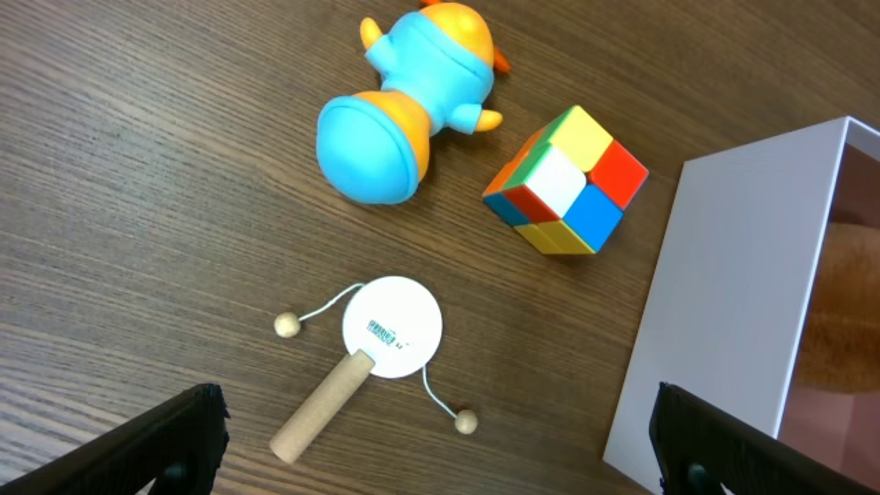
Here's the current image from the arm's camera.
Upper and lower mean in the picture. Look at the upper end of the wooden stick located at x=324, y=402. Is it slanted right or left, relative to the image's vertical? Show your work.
Ends: upper x=365, y=354; lower x=279, y=456
Result: right
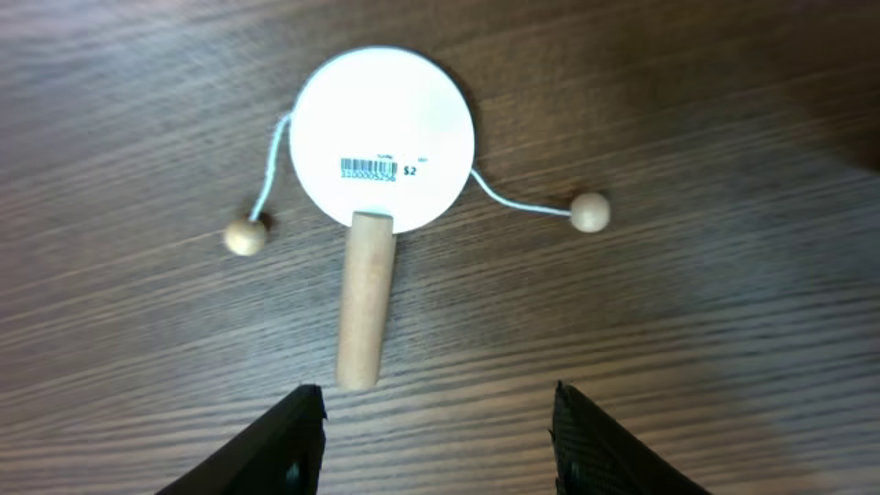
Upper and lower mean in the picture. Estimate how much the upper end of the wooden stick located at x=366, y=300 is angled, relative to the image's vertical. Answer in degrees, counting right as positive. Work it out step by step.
Ends: upper x=376, y=215; lower x=355, y=390
Result: 7
